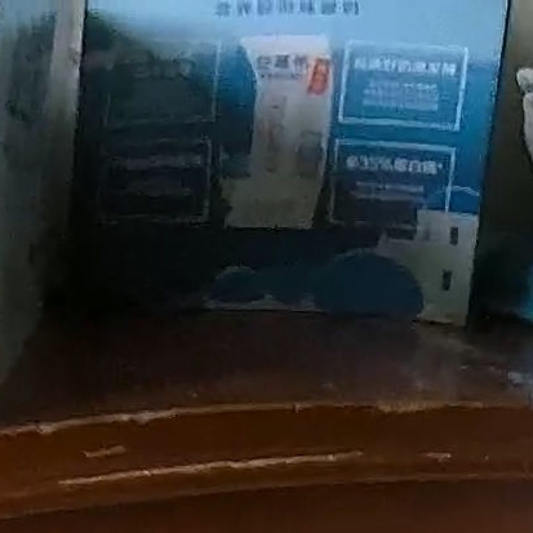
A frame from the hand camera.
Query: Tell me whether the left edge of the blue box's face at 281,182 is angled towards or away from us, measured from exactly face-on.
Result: Away from us.
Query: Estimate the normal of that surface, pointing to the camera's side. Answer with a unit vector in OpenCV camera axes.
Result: [-0.20, 0.07, -0.98]
